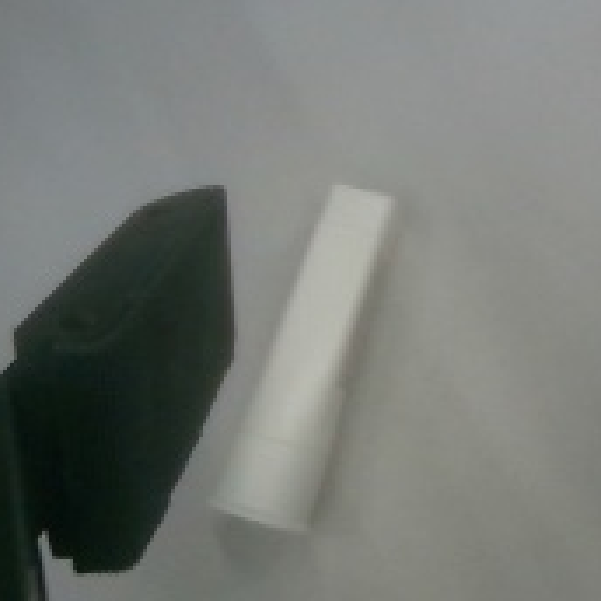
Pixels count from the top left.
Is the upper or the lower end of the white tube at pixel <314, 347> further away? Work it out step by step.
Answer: Ends: upper <364, 189>; lower <259, 522>
Axis, lower to upper (right, down, forward): x=0.30, y=-0.93, z=0.23
Result: Upper
